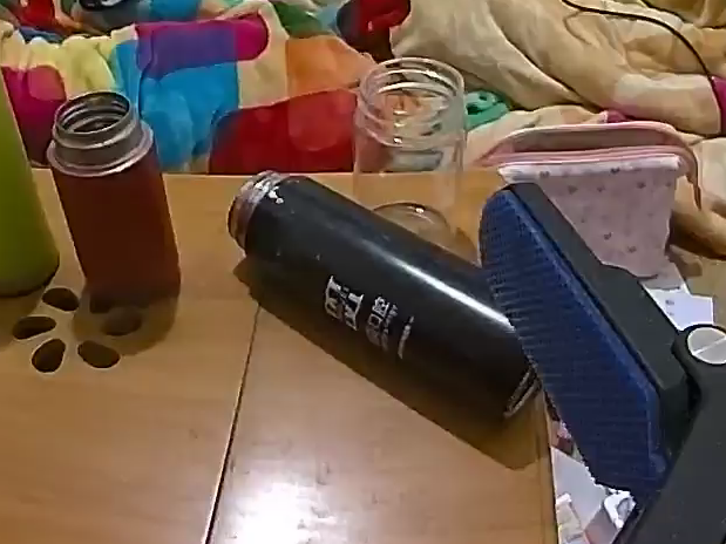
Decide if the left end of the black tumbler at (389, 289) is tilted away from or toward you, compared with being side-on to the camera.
away

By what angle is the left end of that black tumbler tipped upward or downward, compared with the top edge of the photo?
up by 34°

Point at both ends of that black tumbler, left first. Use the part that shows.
(240, 187) and (538, 386)

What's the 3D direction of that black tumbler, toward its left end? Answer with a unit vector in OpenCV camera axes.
x=-0.74, y=-0.52, z=0.42

